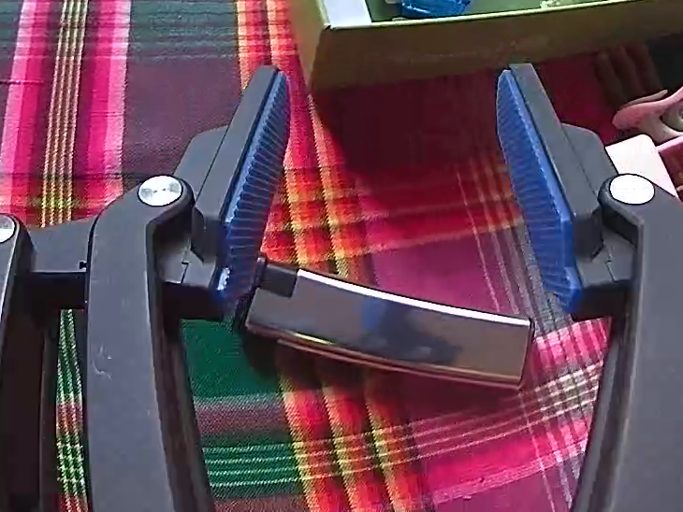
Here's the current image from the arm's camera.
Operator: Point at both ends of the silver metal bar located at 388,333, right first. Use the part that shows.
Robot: 527,357 and 252,295
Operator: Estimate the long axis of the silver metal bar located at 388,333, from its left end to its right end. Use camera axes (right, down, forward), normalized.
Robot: [0.95, 0.29, 0.11]
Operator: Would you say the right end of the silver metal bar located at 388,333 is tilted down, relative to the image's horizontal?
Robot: yep
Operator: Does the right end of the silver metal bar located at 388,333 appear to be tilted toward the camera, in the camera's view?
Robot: nope
